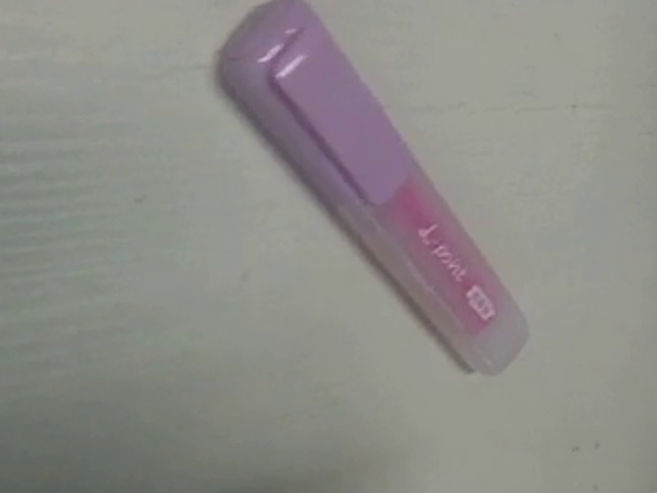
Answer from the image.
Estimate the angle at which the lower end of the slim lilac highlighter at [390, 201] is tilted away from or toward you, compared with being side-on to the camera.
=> 35 degrees away from me
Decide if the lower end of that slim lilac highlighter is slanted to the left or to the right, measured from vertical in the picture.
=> To the right
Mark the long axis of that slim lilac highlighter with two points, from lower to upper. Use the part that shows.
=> [511, 362] and [248, 15]
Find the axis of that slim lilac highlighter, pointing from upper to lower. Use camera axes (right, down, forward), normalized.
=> x=0.57, y=0.62, z=0.54
